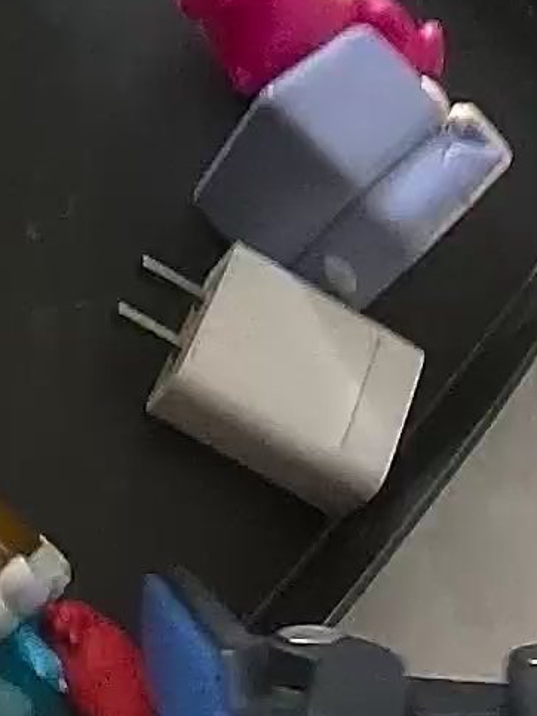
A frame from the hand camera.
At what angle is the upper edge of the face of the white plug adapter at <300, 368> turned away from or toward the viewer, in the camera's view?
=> 22° away
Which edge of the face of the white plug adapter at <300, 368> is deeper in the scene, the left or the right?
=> right
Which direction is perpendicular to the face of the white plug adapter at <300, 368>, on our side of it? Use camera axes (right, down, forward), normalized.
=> [0.36, -0.35, -0.86]
